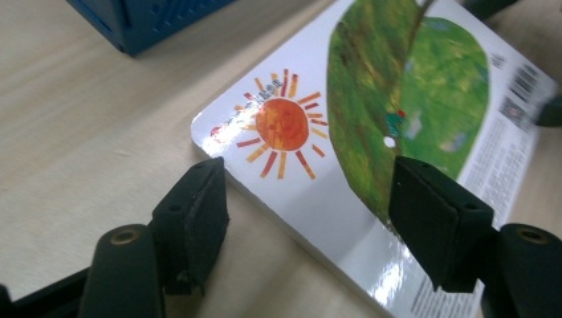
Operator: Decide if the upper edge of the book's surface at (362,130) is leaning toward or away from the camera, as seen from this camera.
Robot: Away
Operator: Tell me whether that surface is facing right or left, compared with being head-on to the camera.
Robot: Right
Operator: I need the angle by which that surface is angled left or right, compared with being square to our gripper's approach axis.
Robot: 17° right
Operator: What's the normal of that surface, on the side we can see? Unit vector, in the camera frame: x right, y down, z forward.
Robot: (0.23, -0.30, -0.92)
